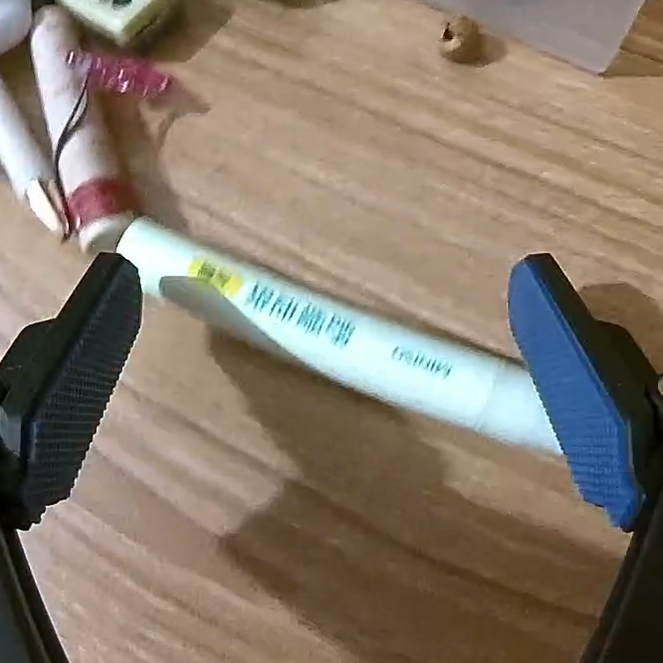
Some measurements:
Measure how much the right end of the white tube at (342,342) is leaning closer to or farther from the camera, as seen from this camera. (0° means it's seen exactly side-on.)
Closer by 5°.
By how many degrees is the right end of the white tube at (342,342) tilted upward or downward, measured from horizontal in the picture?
Down by 22°.
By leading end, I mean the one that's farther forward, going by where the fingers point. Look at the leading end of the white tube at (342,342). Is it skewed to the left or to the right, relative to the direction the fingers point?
Left.
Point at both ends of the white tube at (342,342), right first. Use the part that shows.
(570,423) and (121,239)
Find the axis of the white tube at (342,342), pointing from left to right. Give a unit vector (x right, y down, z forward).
[0.91, 0.39, -0.10]
